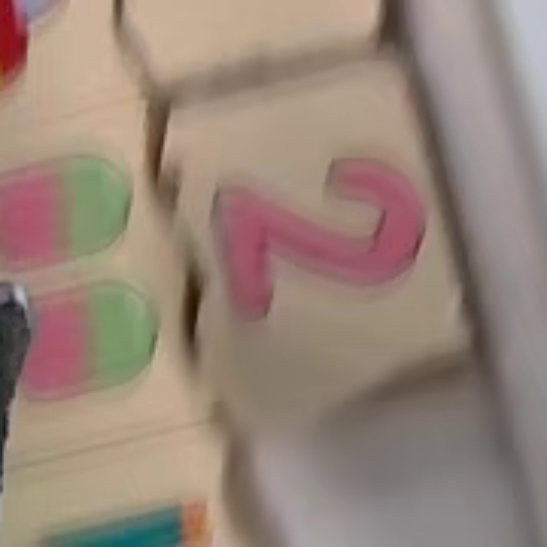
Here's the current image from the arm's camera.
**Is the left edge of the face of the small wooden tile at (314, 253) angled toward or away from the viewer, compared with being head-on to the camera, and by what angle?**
3 degrees away from the viewer

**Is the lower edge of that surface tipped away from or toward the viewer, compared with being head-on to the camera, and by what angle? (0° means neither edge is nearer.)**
8 degrees toward the viewer

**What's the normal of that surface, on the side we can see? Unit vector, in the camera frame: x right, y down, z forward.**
x=-0.08, y=-0.12, z=-0.99

